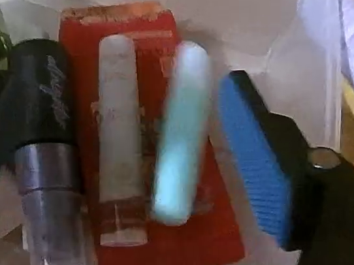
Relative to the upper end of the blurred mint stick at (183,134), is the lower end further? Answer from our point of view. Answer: no
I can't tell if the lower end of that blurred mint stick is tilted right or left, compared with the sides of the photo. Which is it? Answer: left
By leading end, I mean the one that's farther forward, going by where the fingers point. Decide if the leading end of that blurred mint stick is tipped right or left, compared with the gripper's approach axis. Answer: right
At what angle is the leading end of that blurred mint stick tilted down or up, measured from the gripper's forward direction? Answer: up by 23 degrees
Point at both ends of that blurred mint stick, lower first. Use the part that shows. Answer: (167,225) and (195,41)
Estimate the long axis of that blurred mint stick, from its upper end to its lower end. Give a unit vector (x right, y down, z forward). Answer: (-0.13, 0.84, -0.53)
